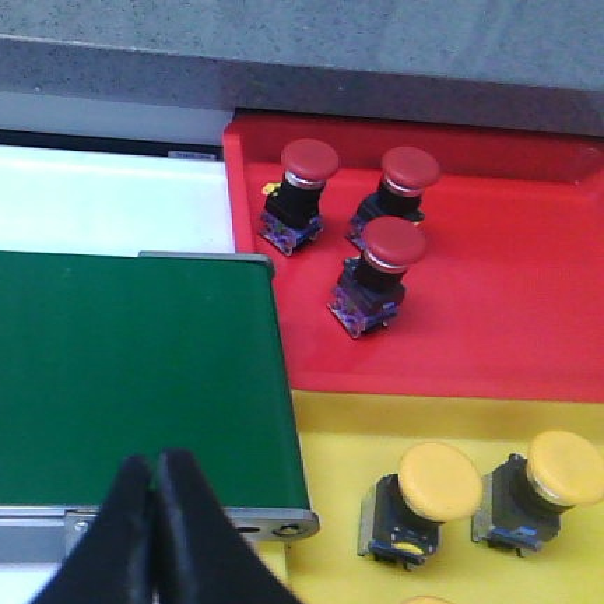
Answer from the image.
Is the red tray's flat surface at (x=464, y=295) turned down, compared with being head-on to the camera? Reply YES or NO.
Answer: NO
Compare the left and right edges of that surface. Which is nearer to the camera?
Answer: The left edge
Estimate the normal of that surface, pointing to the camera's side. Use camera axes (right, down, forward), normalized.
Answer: (0.25, -0.63, -0.73)
